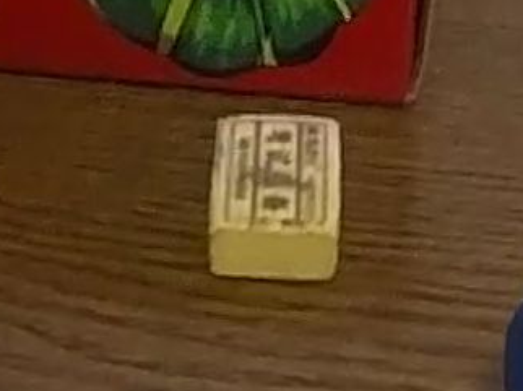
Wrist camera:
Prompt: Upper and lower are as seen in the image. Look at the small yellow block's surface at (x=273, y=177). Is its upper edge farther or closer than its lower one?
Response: Farther.

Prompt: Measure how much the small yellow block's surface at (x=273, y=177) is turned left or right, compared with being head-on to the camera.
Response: Right by 2 deg.

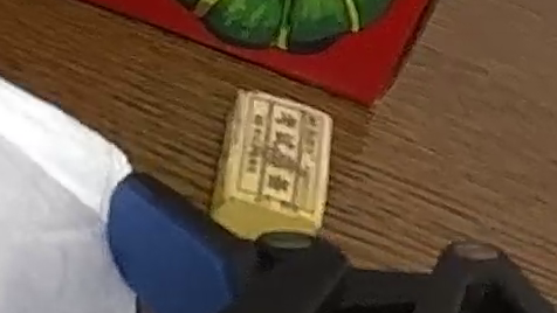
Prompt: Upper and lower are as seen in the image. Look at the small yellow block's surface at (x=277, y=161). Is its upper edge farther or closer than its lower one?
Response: Farther.

